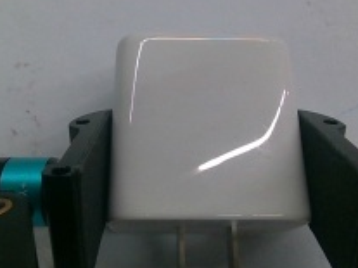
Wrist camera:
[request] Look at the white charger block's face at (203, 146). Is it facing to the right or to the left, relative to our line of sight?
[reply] right
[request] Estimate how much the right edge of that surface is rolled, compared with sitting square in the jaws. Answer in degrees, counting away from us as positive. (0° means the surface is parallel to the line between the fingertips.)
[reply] 3
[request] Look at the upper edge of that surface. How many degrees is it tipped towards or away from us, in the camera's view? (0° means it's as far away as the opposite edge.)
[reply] away by 21 degrees
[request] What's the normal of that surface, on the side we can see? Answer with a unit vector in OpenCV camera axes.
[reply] x=0.07, y=-0.38, z=-0.92
